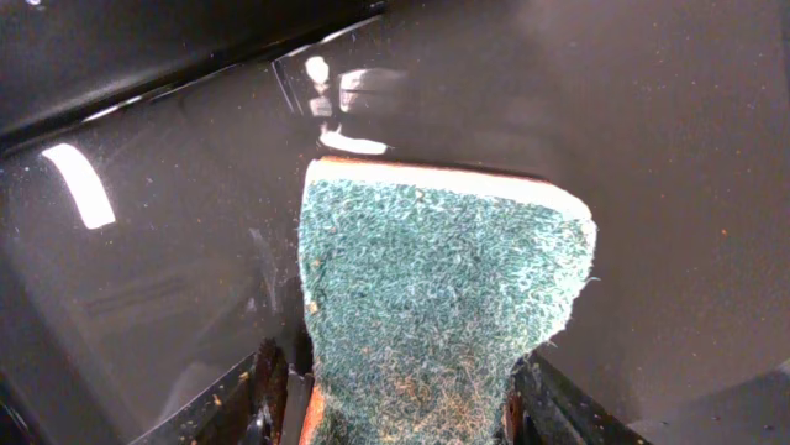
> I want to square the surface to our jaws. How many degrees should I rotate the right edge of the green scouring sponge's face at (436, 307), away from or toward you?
Turn it away from me by 2°
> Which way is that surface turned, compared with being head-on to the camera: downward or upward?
Down
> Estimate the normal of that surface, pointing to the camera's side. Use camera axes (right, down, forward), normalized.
(-0.04, 0.21, -0.98)
